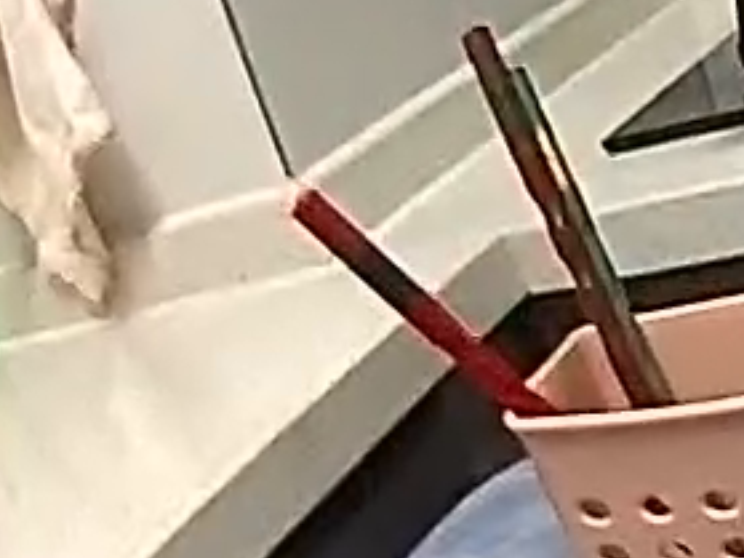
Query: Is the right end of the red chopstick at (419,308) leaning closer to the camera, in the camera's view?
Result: no
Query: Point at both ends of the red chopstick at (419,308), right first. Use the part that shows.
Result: (548,422) and (293,191)
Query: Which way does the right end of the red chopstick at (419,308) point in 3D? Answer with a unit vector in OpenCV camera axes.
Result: x=0.73, y=0.64, z=0.24
